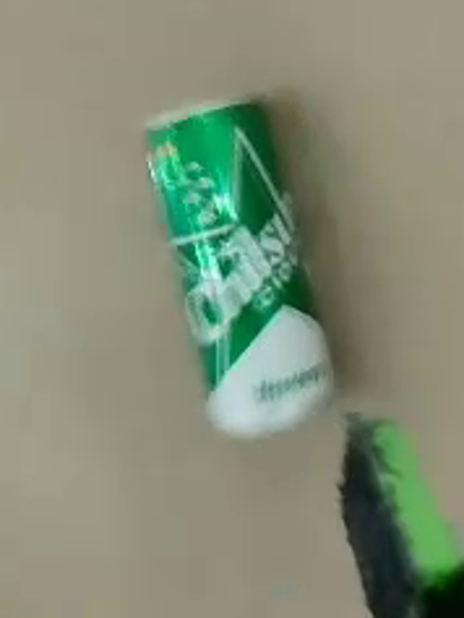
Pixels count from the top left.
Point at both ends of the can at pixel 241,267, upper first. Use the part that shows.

197,105 and 283,429

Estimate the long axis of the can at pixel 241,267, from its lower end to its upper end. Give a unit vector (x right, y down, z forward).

x=-0.26, y=-0.96, z=-0.06

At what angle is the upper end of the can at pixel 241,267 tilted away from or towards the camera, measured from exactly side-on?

1° towards the camera

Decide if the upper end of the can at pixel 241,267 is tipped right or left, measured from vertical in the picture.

Left

